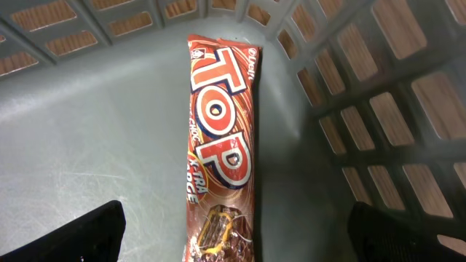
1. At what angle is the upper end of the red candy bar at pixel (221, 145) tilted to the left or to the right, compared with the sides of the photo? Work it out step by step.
Ends: upper (225, 36); lower (218, 261)
Result: 2° to the right
